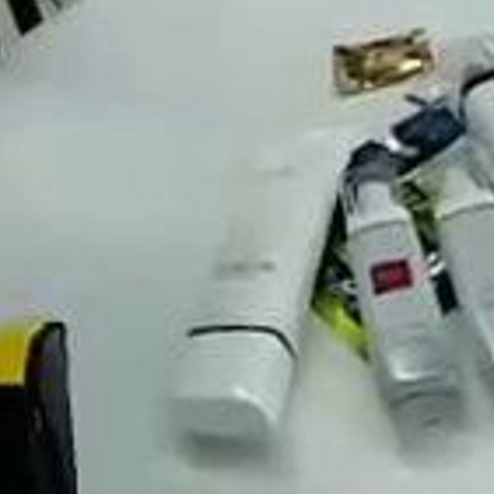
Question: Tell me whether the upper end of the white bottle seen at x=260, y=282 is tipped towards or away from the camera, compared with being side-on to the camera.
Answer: Away from the camera.

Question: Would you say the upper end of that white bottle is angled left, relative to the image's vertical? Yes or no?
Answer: No.

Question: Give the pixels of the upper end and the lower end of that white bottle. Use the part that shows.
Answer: x=310, y=121 and x=216, y=442

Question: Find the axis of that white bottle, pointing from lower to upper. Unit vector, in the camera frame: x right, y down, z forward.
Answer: x=0.23, y=-0.64, z=0.73

